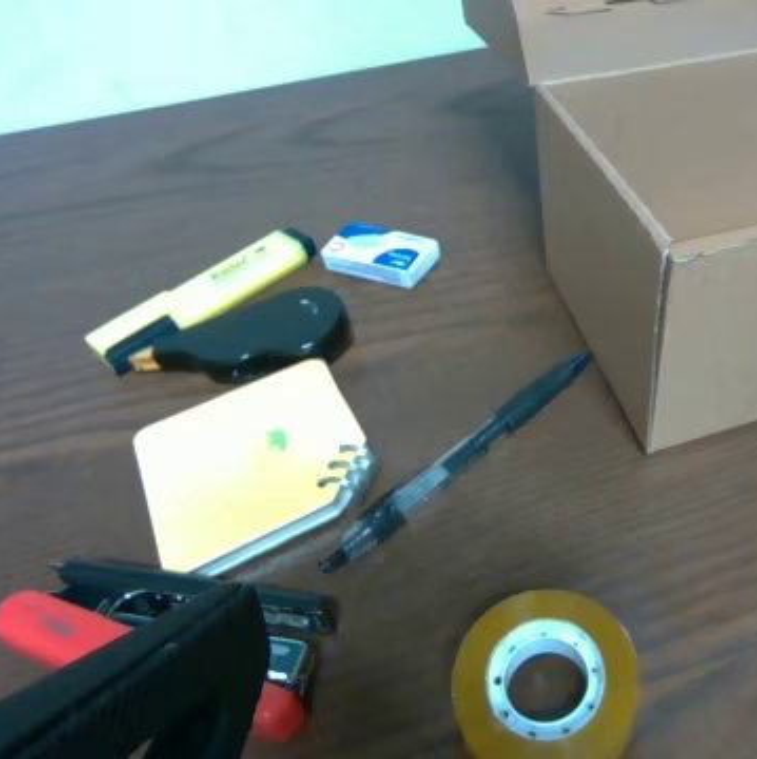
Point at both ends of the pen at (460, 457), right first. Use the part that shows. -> (588, 353) and (320, 570)
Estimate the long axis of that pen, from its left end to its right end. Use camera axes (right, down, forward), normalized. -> (0.77, -0.54, 0.34)
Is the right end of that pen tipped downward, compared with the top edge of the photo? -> no
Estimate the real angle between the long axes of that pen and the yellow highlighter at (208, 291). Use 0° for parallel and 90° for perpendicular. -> 3 degrees
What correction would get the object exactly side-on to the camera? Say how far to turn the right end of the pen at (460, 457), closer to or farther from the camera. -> turn it 22 degrees closer to the camera
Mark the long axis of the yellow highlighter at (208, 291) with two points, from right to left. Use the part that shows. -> (309, 236) and (96, 353)
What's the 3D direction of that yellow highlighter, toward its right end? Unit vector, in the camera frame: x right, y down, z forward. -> (0.74, -0.56, 0.37)
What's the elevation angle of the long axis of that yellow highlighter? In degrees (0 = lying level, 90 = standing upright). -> 2 degrees
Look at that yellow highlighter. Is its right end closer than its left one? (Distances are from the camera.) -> no
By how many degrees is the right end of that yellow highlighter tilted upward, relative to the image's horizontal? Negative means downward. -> 29
